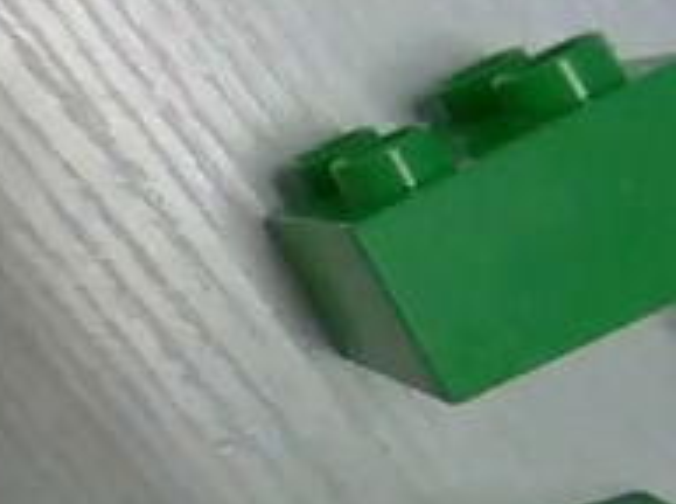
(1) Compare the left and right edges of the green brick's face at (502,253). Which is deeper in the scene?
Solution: right
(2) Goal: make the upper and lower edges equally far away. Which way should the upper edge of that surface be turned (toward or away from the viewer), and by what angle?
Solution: turn it away from the viewer by 1°
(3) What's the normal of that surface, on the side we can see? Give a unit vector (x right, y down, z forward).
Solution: (0.23, 0.02, -0.97)
